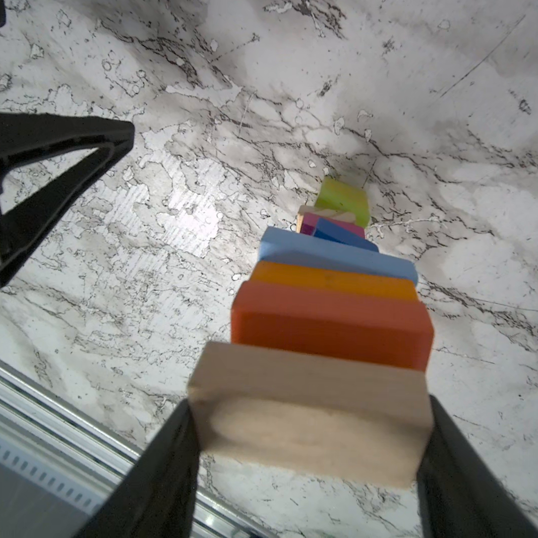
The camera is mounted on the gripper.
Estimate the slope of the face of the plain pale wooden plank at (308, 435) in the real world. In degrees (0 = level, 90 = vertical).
2°

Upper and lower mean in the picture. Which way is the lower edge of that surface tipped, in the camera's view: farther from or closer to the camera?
farther from the camera

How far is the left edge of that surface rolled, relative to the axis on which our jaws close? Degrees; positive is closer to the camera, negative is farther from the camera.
-6

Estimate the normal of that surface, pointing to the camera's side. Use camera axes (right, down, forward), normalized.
(-0.20, 0.51, -0.84)

